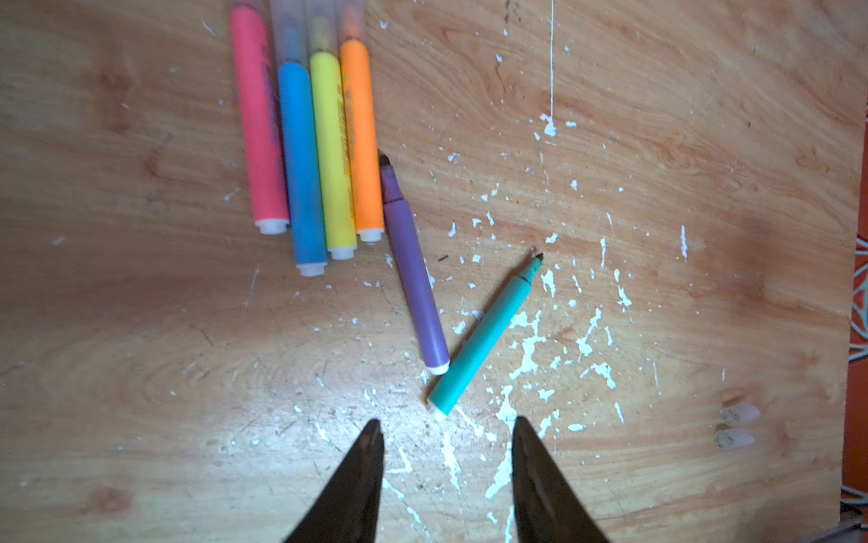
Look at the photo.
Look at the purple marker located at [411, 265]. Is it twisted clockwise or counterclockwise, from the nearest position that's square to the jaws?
counterclockwise

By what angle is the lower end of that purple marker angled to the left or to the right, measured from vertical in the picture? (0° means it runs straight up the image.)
to the right by 15 degrees

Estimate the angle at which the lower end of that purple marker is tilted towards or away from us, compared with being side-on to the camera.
away from us by 7 degrees

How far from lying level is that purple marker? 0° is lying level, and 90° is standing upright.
0 degrees

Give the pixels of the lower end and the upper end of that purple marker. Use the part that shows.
[441, 374] and [380, 154]

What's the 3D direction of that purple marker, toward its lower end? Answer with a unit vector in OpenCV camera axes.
[0.27, 0.95, 0.14]

